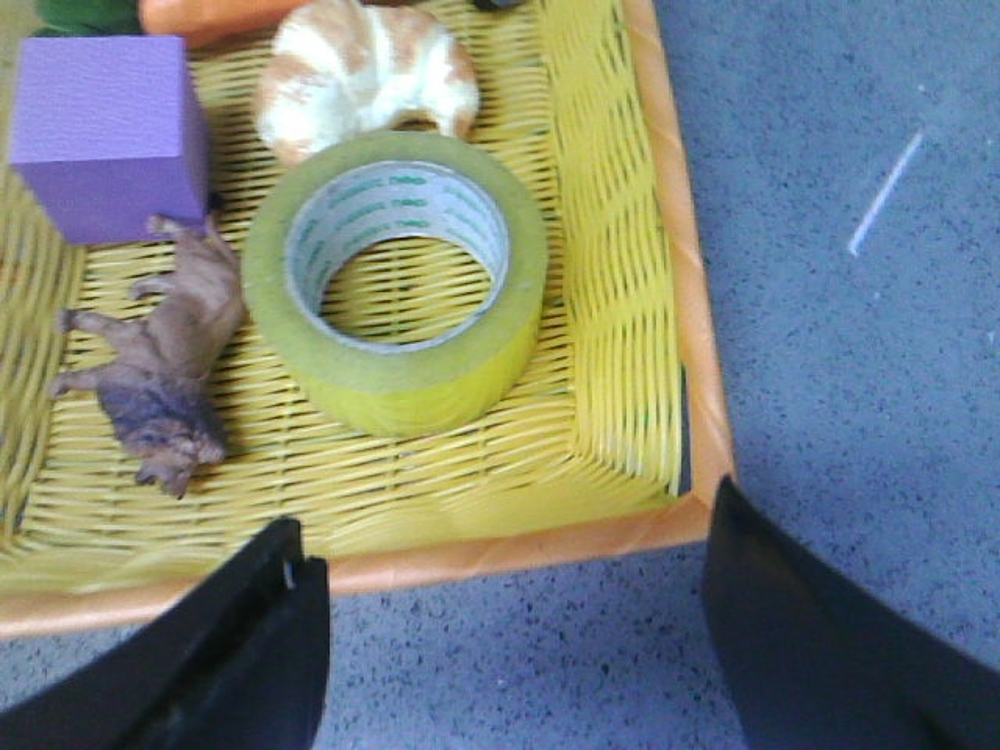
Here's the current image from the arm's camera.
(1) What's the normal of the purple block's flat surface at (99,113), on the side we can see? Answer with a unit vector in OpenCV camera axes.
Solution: (0.15, -0.36, -0.92)
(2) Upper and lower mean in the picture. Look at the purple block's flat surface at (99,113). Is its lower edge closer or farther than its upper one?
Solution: Closer
